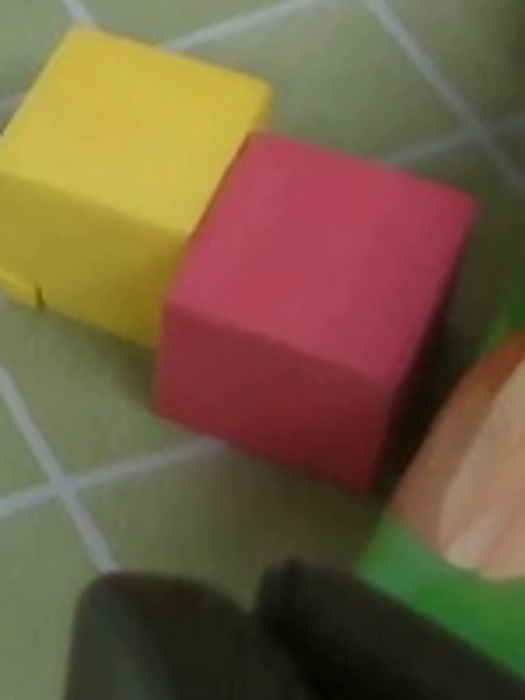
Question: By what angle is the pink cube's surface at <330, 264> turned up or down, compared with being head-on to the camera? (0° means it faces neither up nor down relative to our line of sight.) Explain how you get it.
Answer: Normal (right, down, forward): [0.09, -0.52, -0.85]
Result: 34 degrees up

